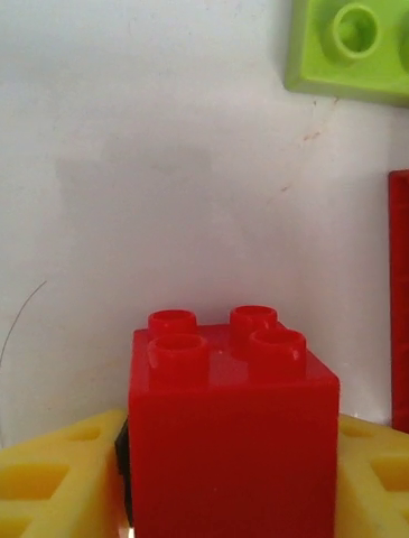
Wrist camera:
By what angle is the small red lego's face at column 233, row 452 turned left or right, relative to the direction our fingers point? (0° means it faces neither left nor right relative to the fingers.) Right by 3 degrees
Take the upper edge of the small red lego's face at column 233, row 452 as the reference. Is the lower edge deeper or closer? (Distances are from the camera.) Deeper
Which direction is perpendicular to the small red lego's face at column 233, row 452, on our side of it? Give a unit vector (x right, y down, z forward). (0.02, 0.19, -0.98)
